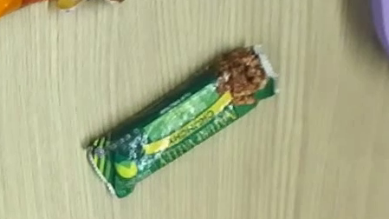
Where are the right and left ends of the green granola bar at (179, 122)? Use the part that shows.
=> (269, 59) and (99, 177)
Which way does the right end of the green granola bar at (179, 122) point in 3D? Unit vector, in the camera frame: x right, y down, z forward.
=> (0.76, -0.58, 0.29)
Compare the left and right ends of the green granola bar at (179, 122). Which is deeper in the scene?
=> right
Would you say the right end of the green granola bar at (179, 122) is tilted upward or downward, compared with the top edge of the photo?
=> up
